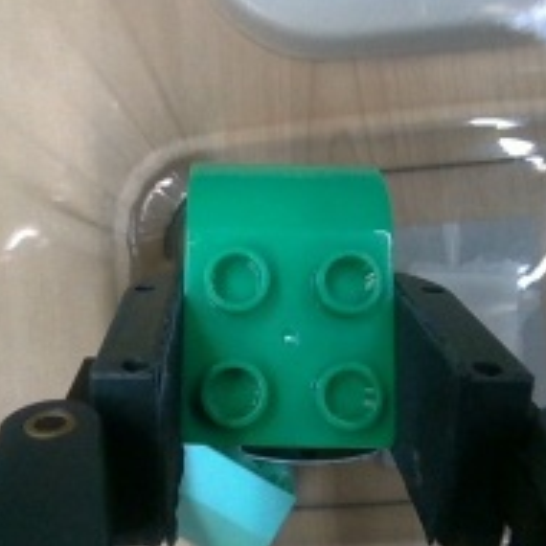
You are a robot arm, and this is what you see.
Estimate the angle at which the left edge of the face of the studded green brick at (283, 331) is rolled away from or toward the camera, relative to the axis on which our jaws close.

3° away from the camera.

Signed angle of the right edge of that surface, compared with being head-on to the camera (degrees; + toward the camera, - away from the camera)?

-3

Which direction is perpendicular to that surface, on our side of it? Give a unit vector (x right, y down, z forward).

x=0.04, y=-0.09, z=-1.00

